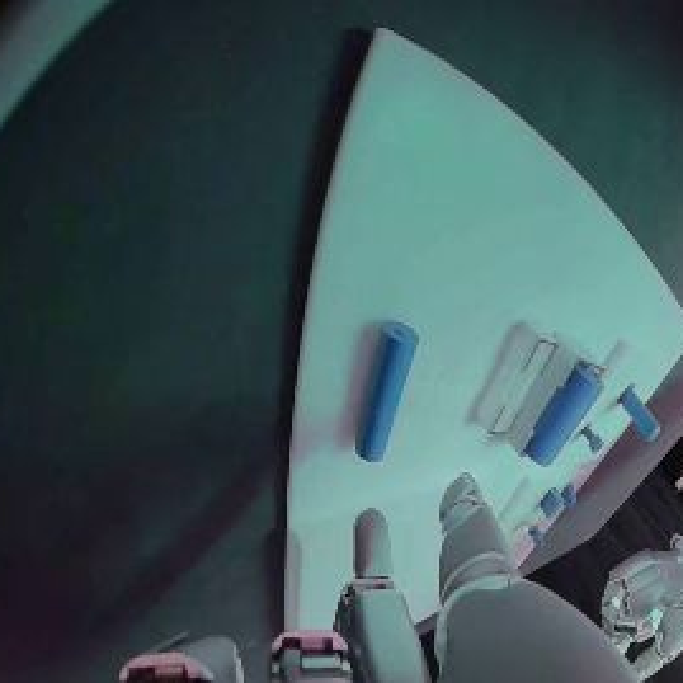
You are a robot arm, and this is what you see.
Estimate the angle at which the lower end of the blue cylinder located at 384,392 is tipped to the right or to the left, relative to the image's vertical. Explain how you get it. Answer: Ends: lower 368,461; upper 402,323
Result: left by 14°
